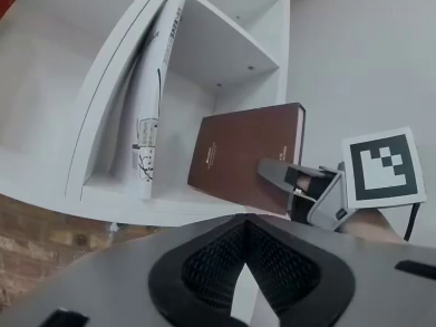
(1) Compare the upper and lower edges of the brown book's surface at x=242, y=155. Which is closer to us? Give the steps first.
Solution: Normal (right, down, forward): (-0.79, -0.17, -0.59)
Result: lower
